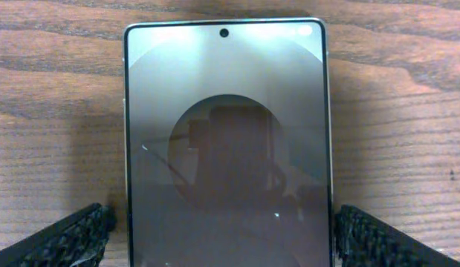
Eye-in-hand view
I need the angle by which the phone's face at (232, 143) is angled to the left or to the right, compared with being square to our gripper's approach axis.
right by 1°
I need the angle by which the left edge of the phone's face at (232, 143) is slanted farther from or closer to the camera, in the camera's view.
closer by 3°
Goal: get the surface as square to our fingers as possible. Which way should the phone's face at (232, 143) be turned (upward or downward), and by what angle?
turn it down by 25°
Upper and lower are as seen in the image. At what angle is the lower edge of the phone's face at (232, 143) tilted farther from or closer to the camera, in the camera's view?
farther by 3°
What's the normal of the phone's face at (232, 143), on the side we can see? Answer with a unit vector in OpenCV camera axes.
(0.05, 0.01, -1.00)
